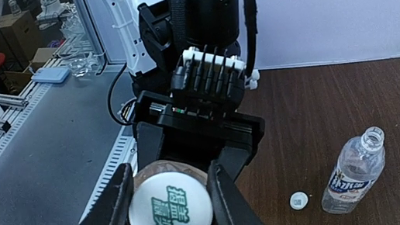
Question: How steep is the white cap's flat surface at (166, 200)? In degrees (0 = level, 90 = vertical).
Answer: 24°

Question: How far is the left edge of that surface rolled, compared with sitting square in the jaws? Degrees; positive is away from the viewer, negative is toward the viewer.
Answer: 3

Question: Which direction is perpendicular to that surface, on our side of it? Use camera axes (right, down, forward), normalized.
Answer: (0.04, -0.36, -0.93)

